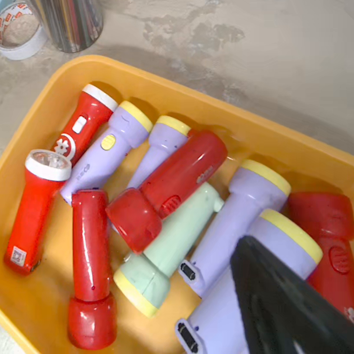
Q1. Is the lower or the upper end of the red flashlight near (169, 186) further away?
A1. The upper end

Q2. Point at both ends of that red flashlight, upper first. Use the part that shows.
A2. (216, 135) and (122, 237)

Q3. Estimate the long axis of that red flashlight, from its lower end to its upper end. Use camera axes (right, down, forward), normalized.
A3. x=0.67, y=-0.68, z=0.30

